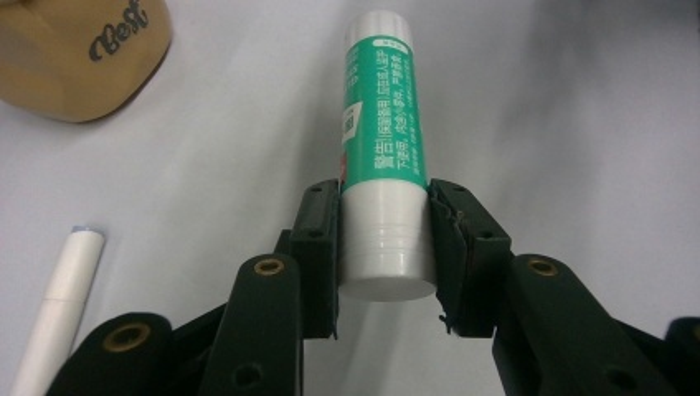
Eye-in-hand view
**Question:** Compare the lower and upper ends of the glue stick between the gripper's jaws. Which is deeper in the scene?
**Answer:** Upper

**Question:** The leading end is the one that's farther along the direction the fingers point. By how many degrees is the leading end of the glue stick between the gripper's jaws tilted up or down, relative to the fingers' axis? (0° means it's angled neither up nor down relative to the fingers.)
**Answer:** 45 deg up

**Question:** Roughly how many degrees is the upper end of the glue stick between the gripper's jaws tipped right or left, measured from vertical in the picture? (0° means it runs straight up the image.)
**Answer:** 2 deg left

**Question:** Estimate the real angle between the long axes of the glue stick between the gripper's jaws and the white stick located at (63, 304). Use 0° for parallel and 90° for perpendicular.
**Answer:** 9 deg

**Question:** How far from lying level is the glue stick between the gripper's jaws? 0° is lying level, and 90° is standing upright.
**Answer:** 6 deg

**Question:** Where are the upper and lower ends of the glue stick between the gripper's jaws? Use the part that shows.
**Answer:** (376, 11) and (387, 300)

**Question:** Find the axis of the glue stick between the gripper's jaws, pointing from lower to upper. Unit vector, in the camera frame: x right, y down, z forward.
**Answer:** (0.01, -0.89, 0.46)

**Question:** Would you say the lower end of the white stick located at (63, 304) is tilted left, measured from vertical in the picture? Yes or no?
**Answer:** Yes

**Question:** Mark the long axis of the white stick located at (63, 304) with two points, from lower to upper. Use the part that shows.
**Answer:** (30, 395) and (88, 227)

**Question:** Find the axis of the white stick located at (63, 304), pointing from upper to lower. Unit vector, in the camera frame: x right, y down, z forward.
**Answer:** (-0.08, 0.94, -0.34)

